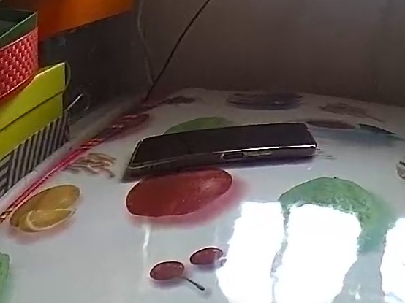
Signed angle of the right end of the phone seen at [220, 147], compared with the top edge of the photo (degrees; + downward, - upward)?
-7
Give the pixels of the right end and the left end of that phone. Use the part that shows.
[318, 141] and [123, 164]
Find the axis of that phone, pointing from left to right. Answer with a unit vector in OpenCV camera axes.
[1.00, -0.07, -0.01]
